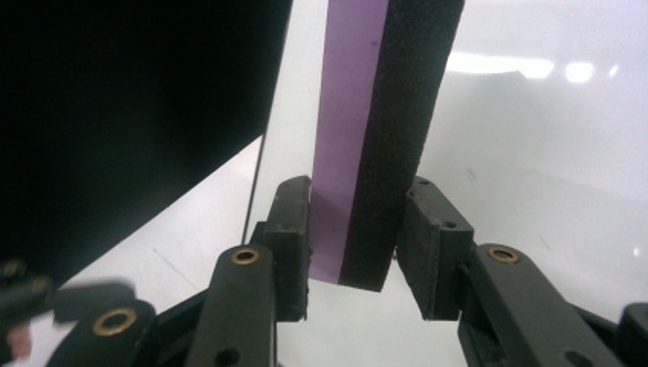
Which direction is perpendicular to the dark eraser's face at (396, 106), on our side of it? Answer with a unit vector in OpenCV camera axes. [-0.10, 0.44, -0.89]
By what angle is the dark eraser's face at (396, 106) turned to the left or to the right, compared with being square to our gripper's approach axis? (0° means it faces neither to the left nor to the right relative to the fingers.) To the left by 6 deg
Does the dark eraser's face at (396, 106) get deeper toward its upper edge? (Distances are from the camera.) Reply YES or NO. NO
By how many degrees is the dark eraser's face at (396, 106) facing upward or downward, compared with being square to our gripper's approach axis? Downward by 8 deg
